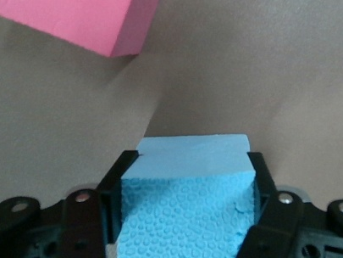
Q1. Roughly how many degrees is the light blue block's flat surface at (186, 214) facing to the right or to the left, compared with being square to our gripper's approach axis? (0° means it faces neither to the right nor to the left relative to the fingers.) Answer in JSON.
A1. {"direction": "right", "degrees": 4}

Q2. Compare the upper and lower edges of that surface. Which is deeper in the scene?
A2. lower

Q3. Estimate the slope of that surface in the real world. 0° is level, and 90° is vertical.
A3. 8°

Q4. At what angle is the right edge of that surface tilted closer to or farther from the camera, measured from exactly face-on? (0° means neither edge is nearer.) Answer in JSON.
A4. {"direction": "closer", "degrees": 1}

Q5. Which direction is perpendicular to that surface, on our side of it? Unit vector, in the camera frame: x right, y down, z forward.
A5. (-0.07, 0.13, -0.99)

